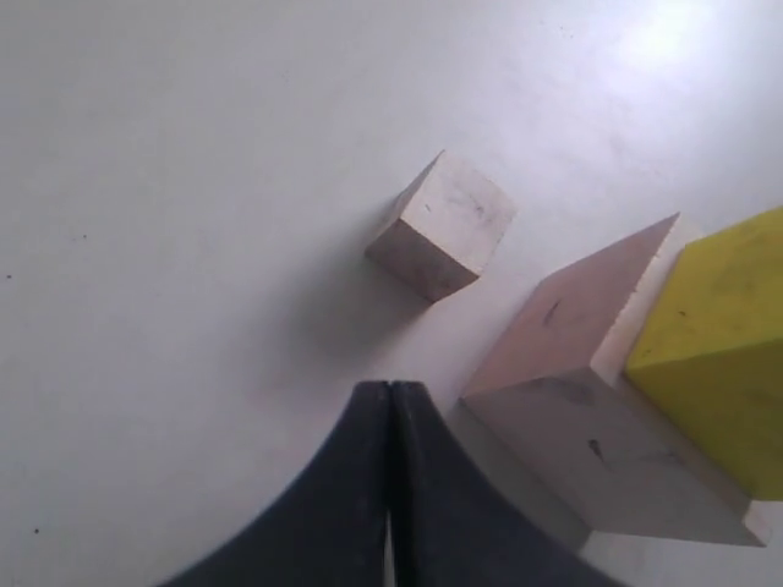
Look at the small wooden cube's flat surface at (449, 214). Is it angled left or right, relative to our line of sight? right
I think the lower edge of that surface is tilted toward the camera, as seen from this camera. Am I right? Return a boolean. true
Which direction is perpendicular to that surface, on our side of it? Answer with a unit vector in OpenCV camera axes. x=0.36, y=-0.27, z=-0.89
